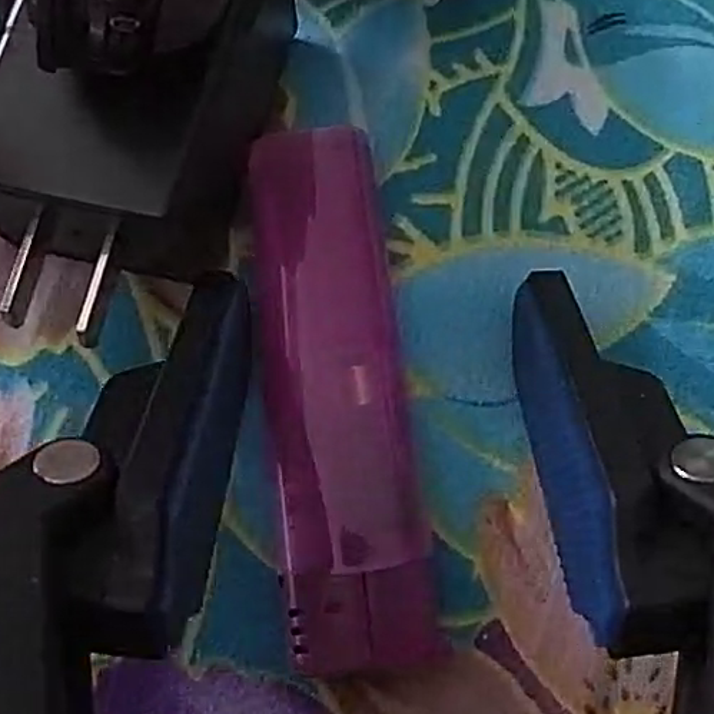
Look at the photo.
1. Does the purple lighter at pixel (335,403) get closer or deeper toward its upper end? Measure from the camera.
deeper
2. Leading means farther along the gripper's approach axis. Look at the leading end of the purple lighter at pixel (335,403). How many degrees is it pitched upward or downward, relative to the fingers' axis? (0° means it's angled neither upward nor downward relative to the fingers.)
41° up
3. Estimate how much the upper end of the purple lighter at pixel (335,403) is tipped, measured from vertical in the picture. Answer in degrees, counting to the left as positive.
7
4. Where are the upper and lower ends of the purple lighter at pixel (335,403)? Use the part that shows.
(303,130) and (372,672)
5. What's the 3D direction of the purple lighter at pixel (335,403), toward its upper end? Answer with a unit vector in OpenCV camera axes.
x=-0.12, y=-0.95, z=0.27
